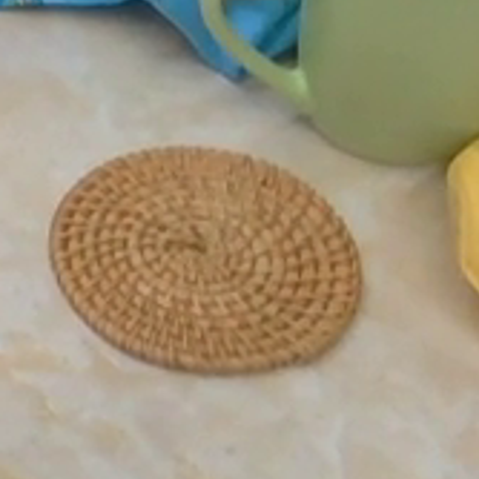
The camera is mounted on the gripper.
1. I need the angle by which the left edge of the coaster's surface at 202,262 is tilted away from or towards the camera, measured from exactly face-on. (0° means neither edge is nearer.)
Towards by 11°.
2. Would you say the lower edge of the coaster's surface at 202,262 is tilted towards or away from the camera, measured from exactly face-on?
Towards.
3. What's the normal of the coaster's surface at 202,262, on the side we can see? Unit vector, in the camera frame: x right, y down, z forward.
x=0.17, y=-0.62, z=-0.77
